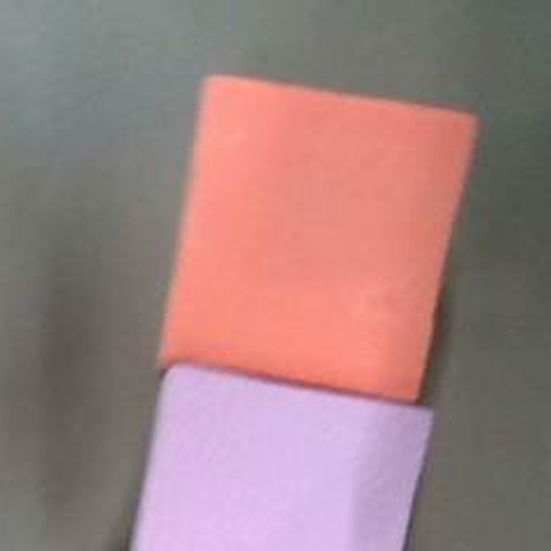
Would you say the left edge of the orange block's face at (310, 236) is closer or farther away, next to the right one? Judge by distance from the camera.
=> closer
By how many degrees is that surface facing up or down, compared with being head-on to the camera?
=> up by 10 degrees
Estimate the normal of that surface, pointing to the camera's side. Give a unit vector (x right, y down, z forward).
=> [0.13, -0.14, -0.98]
